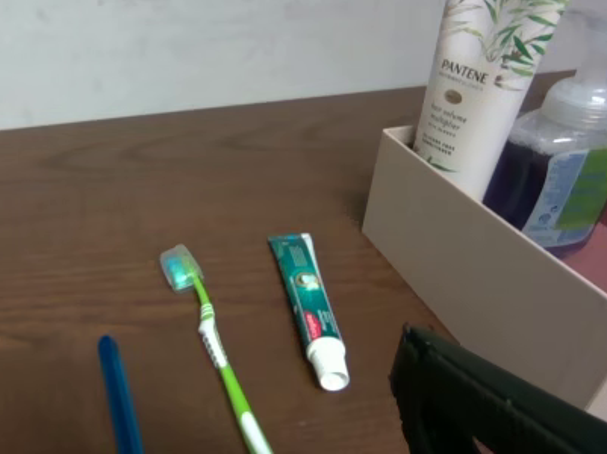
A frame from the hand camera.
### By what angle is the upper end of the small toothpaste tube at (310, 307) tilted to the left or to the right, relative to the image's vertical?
left by 18°

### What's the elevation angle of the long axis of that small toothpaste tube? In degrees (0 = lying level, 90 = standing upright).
0°

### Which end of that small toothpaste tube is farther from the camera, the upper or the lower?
upper

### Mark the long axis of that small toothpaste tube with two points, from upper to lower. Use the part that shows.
(286, 233) and (337, 390)

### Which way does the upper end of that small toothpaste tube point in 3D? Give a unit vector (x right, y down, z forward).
x=-0.21, y=-0.59, z=0.78

